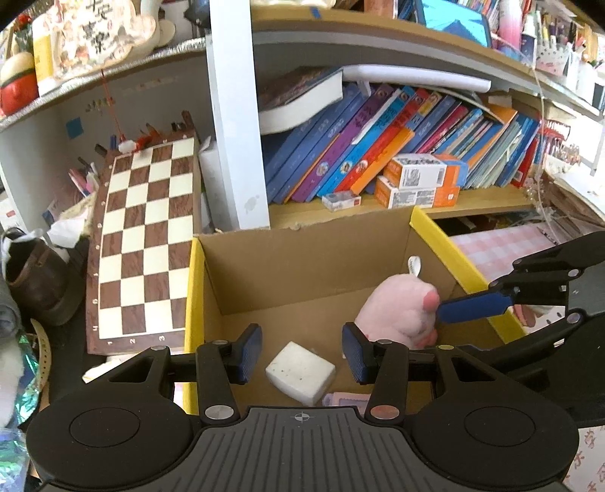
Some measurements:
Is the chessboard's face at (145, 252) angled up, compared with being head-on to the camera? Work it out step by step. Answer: Normal (right, down, forward): x=0.08, y=-0.39, z=-0.92
Result: yes
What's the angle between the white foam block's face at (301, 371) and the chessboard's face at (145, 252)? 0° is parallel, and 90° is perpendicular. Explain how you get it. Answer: Normal (right, down, forward): x=-0.03, y=-0.76, z=-0.65
Other normal: x=0.08, y=-0.39, z=-0.92
Result: 27°
